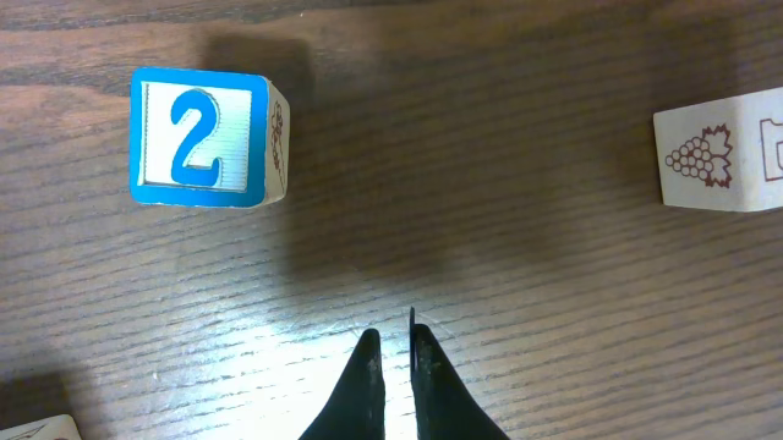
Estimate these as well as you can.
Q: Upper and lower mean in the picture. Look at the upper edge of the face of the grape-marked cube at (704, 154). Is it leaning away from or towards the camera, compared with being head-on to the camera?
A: Towards
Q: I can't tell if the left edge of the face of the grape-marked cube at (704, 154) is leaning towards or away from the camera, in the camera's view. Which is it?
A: Away
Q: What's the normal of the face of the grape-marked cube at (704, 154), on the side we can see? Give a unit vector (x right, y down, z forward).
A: (-0.98, 0.18, -0.05)
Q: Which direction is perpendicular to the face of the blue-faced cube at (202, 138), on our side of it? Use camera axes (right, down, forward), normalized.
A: (0.08, 0.09, -0.99)
